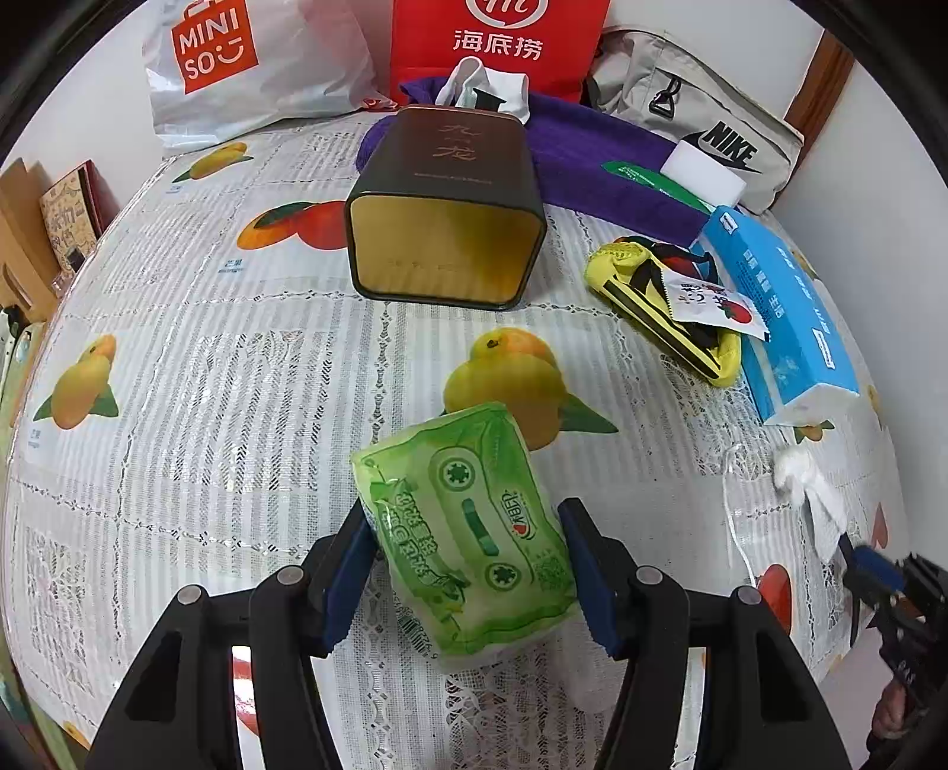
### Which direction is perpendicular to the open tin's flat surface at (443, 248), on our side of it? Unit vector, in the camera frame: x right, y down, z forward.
x=-0.03, y=0.88, z=-0.48

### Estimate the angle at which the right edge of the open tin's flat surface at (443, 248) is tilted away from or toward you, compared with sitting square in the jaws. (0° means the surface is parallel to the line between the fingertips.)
Toward by 2°.

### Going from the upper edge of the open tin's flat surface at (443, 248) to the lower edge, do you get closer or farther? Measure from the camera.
Farther.

